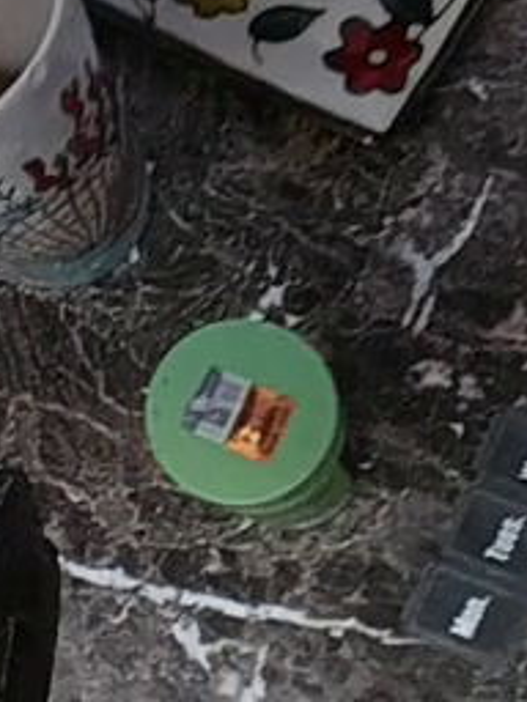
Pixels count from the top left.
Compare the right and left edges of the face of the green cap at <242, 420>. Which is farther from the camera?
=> Left
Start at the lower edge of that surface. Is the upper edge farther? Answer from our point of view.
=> Yep
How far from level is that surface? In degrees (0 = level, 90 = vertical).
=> 0 degrees
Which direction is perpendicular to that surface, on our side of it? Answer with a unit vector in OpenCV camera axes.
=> (-0.15, -0.25, -0.96)
